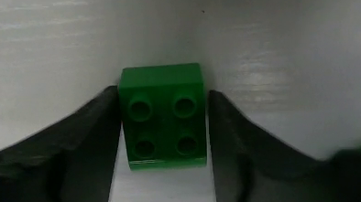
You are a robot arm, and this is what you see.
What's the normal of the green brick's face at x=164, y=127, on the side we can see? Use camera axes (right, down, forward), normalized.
(0.04, 0.43, -0.90)
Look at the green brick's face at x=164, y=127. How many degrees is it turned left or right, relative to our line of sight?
0 deg
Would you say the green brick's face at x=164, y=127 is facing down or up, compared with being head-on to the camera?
Down
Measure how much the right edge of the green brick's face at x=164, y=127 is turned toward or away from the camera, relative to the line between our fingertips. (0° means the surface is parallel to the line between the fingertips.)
2 deg away from the camera
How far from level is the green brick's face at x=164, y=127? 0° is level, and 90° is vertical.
3 deg
